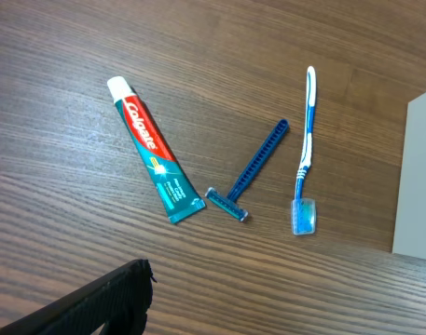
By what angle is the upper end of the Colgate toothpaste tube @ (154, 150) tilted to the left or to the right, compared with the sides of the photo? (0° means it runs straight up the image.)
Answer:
Left by 28 degrees.
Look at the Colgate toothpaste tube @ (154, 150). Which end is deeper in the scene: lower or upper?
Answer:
Upper.
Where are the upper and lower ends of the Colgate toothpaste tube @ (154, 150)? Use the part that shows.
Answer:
(115, 77) and (189, 216)
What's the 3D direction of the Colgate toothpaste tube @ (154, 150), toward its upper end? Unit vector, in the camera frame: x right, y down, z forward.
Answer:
[-0.45, -0.89, 0.08]
